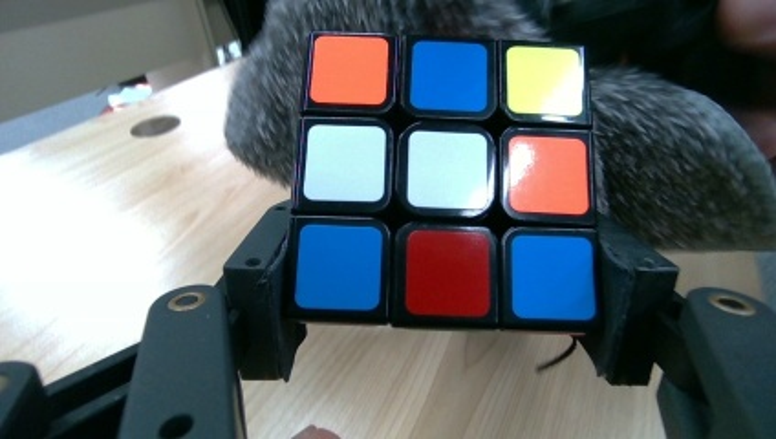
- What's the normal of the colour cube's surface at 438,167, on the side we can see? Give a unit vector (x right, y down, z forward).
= (-0.02, -0.11, -0.99)
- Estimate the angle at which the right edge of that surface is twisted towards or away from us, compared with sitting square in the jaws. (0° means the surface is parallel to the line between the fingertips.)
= Towards by 1°.
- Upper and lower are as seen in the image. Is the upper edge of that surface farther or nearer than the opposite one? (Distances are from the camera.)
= Farther.
